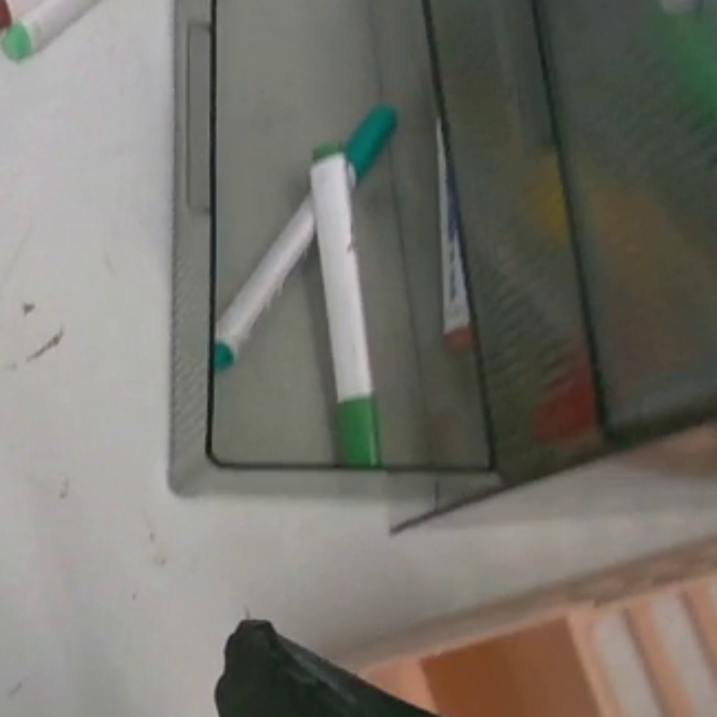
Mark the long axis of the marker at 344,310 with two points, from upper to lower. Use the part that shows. 325,145 and 362,468
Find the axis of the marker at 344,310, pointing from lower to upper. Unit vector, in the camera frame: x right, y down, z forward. (-0.14, -0.98, 0.17)
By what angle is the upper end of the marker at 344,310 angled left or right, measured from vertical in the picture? Left by 7 deg
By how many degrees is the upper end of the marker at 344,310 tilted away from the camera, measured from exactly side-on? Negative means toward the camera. 13
